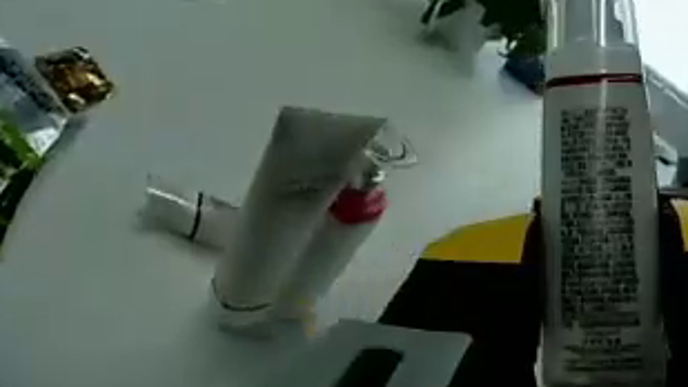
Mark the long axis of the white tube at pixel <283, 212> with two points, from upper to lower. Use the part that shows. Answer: <346, 96> and <232, 330>
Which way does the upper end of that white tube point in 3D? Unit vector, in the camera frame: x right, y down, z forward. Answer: (0.43, -0.68, -0.59)
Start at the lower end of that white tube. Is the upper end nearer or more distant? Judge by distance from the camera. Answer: nearer
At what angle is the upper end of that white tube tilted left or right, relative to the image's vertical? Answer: 26° right
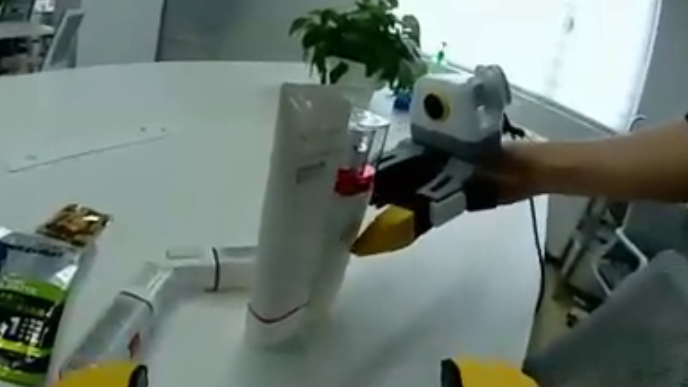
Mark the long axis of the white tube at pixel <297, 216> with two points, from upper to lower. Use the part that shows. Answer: <326, 86> and <268, 346>
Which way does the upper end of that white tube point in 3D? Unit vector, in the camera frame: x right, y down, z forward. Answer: (0.24, -0.89, -0.38)
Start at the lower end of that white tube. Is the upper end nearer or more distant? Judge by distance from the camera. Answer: nearer
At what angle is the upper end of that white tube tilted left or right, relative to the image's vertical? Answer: 13° right
